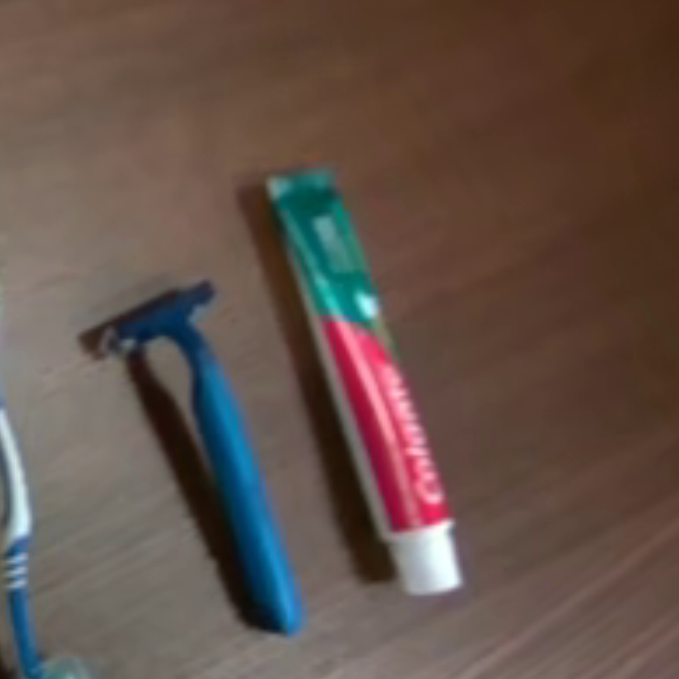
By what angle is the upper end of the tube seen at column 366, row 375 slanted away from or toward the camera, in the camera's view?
toward the camera by 3 degrees
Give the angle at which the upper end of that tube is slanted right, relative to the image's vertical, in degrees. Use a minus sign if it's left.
-18
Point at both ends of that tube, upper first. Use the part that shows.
column 297, row 168 and column 437, row 592
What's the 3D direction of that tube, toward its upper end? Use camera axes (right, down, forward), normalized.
[-0.29, -0.96, -0.02]
